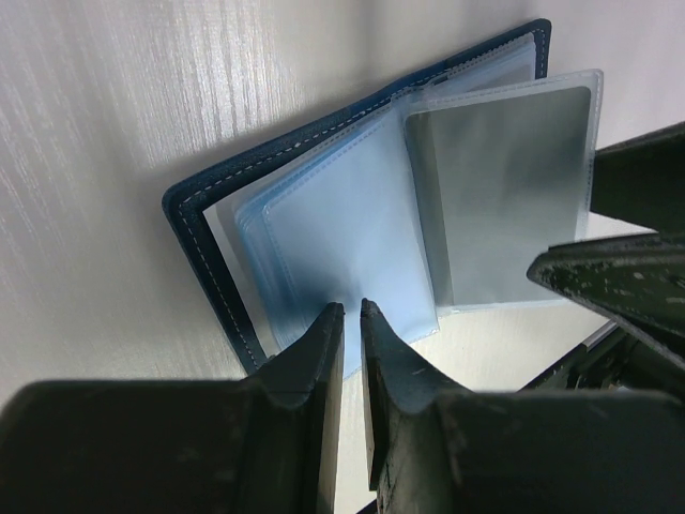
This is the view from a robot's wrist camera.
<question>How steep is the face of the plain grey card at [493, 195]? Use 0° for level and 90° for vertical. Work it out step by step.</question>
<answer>Normal (right, down, forward): [-0.19, 0.60, -0.77]
Up: [0.57, 0.39, -0.72]
Result: 46°</answer>
